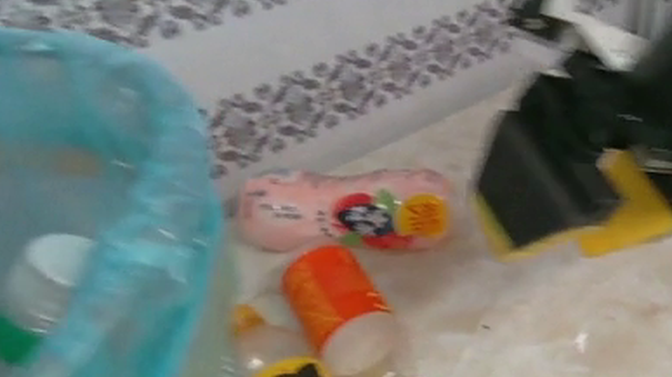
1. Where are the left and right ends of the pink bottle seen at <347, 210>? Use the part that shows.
<236, 212> and <450, 208>
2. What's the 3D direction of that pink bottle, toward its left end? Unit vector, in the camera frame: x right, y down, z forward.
x=-0.94, y=0.02, z=0.33
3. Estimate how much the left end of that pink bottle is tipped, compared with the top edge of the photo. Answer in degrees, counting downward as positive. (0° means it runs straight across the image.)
1
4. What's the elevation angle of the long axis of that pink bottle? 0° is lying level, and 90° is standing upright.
3 degrees
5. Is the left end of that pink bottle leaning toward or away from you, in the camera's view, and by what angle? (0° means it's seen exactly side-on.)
19 degrees away
